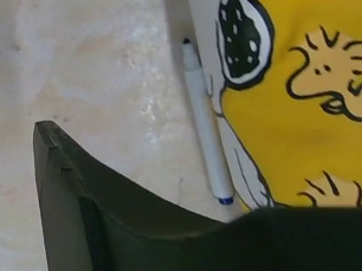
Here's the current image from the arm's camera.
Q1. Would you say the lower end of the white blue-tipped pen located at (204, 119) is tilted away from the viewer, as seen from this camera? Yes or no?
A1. Yes.

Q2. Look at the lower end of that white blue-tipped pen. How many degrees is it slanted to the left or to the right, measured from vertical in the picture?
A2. 14° to the right.

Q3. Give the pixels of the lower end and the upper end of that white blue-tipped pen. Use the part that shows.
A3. (225, 204) and (184, 39)

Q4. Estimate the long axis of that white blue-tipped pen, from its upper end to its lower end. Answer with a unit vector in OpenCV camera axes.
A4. x=0.20, y=0.91, z=0.36

